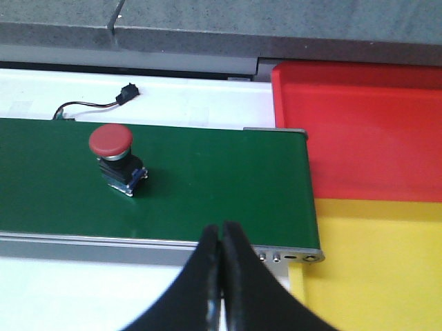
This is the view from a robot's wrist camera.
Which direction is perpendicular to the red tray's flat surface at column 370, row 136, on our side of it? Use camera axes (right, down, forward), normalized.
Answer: (0.02, -0.60, -0.80)
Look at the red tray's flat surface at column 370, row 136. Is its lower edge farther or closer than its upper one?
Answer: closer
